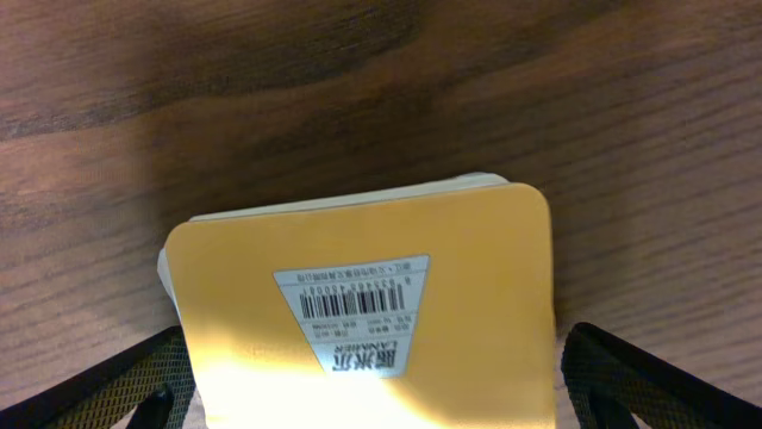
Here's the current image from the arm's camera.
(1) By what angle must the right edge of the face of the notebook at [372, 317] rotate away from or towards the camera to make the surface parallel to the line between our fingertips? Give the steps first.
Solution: Normal (right, down, forward): [-0.02, 0.21, -0.98]
Line between the fingertips: [1.00, 0.01, 0.00]
Result: Turn it away from the camera by 1 degree.
